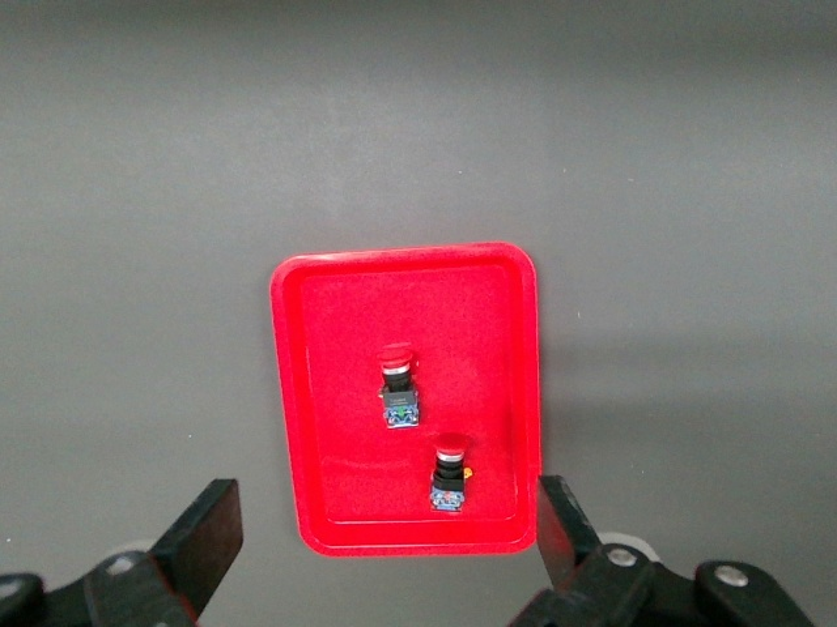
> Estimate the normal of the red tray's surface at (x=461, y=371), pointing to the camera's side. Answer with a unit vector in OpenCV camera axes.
[-0.08, 0.16, -0.98]
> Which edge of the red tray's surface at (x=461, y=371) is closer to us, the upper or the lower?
the upper edge
